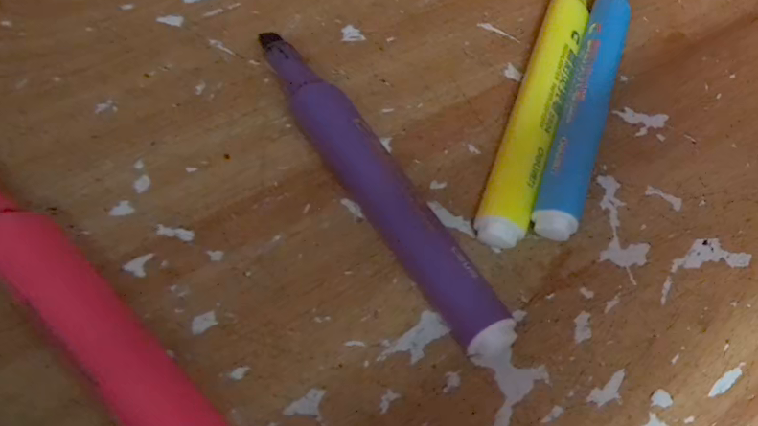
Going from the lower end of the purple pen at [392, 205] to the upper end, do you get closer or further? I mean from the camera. further
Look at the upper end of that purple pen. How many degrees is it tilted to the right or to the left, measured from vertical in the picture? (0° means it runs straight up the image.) left by 37 degrees
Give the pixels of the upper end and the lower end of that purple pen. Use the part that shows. [263, 33] and [500, 347]
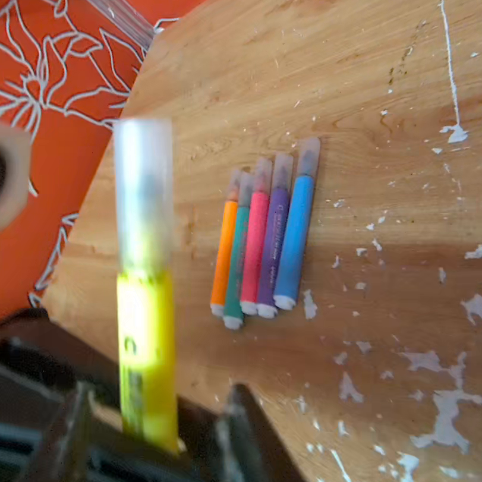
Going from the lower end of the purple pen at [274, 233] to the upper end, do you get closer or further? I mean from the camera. further
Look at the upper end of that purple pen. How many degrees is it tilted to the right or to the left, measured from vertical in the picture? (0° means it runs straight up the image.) right by 8 degrees
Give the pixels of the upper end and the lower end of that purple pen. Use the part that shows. [286, 153] and [262, 316]
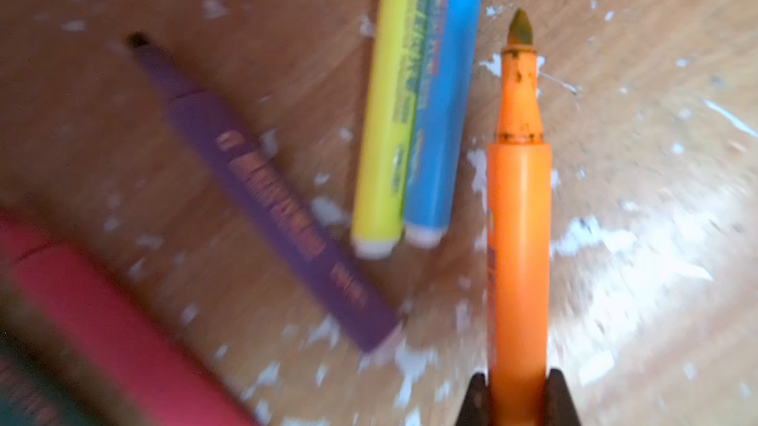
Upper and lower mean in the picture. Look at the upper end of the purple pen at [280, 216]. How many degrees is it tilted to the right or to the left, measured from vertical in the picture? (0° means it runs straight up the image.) left by 39 degrees
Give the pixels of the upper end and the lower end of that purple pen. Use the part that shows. [133, 34] and [391, 352]
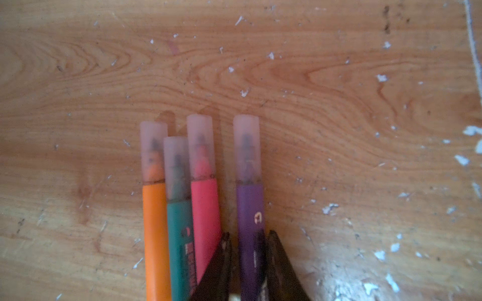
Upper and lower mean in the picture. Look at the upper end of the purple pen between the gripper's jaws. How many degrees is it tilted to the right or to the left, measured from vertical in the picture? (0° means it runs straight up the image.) left by 2 degrees
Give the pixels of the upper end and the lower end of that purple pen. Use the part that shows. [247, 114] and [254, 300]
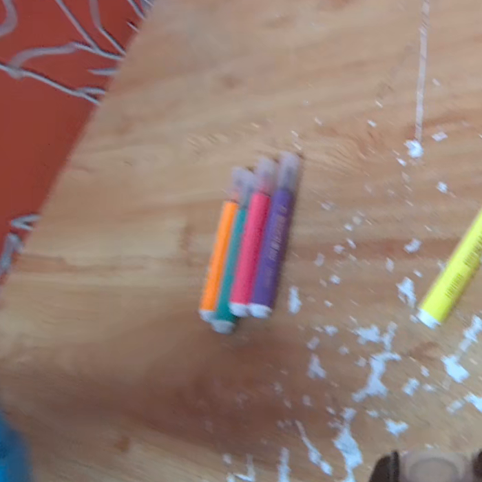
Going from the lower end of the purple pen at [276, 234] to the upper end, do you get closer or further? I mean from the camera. further
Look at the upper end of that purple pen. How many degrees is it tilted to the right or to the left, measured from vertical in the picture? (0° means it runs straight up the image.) right by 12 degrees
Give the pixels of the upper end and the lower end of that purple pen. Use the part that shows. [293, 153] and [258, 317]
